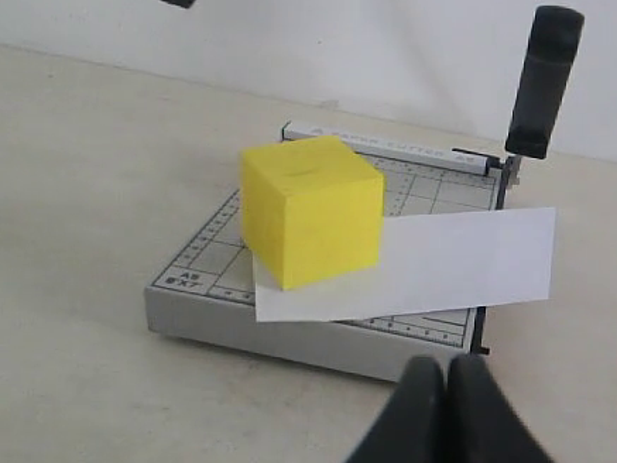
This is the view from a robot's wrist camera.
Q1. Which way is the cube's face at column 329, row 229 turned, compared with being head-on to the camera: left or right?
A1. Right.

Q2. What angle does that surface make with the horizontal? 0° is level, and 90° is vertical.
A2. 89 deg.

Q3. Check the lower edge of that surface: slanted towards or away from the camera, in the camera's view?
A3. Away.

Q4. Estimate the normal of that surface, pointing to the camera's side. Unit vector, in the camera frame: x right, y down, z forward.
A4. x=0.45, y=0.50, z=-0.74

